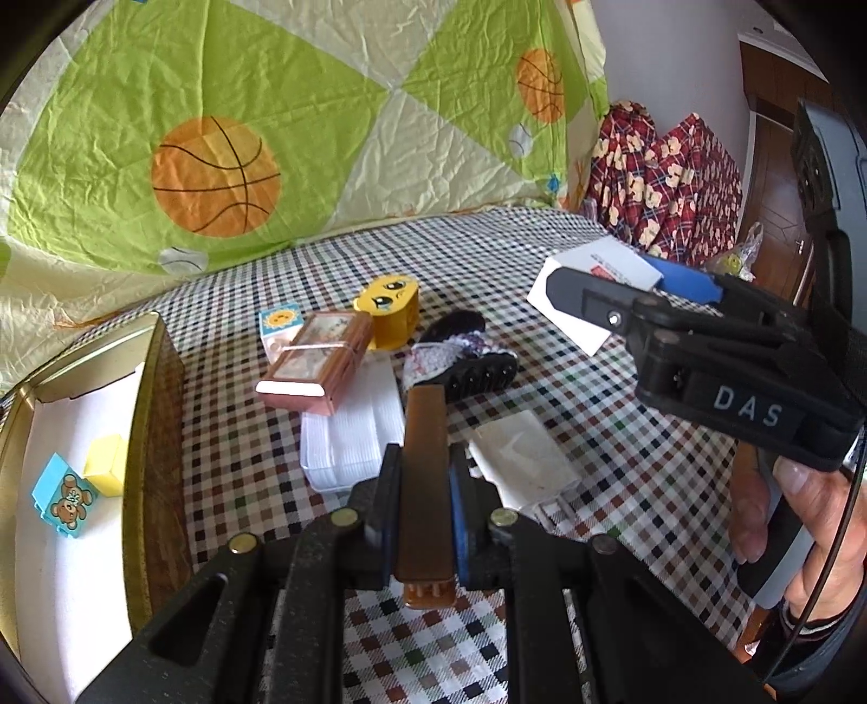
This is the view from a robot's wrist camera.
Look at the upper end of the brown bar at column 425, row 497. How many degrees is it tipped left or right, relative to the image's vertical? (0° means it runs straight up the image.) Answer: 1 degree right
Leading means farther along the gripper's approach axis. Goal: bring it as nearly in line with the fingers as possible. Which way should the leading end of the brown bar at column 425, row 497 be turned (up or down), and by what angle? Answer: turn it 19 degrees down
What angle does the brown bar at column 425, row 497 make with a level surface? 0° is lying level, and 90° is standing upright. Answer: 7 degrees
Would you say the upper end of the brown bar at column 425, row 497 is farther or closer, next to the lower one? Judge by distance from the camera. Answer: farther
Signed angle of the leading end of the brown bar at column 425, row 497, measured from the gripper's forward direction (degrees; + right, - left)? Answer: 1
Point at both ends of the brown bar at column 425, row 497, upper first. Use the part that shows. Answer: column 426, row 385 and column 424, row 608
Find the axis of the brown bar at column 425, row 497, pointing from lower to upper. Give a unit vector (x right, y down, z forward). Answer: x=-0.01, y=-0.52, z=0.86
